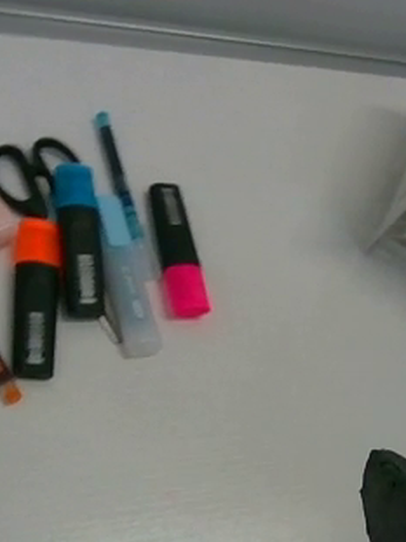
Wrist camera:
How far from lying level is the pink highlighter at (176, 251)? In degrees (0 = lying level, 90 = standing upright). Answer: 1°
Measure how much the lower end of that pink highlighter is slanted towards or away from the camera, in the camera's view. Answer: 34° towards the camera
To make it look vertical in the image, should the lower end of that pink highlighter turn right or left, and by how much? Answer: turn it 12° left
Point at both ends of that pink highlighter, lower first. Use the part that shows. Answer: (191, 318) and (161, 182)
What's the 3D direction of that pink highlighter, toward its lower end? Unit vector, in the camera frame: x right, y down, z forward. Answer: x=0.20, y=0.82, z=-0.53
